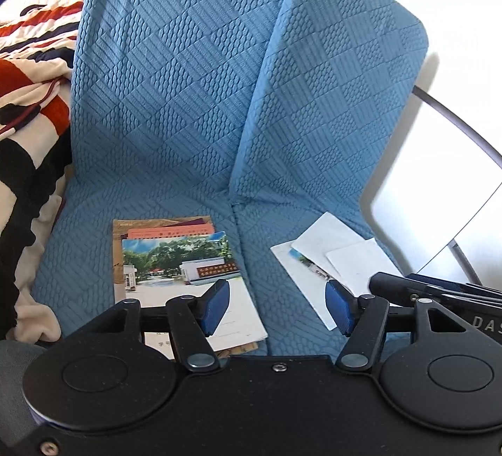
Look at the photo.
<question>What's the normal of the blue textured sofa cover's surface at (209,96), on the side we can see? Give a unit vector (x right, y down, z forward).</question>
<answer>[0.15, 0.66, -0.73]</answer>
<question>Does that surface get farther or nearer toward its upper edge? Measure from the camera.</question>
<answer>nearer</answer>
